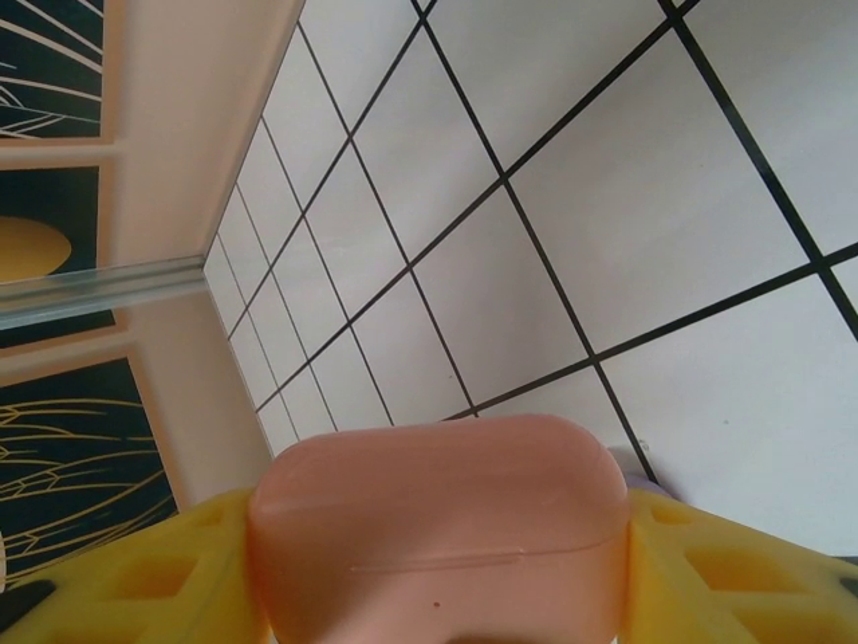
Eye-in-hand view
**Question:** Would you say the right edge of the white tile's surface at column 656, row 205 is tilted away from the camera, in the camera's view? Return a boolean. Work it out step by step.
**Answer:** Normal (right, down, forward): (-0.76, 0.23, -0.60)
Result: false

